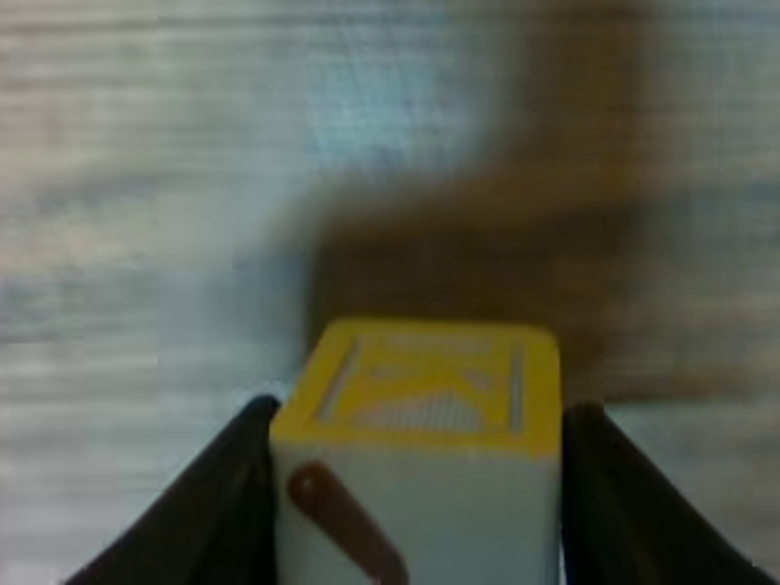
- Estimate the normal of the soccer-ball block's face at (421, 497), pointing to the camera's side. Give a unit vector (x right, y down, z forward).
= (-0.15, 0.30, -0.94)
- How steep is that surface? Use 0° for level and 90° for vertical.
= 4°
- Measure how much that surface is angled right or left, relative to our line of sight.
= 7° left
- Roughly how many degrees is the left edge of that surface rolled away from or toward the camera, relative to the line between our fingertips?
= 4° away from the camera
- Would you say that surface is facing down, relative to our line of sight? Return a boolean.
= True
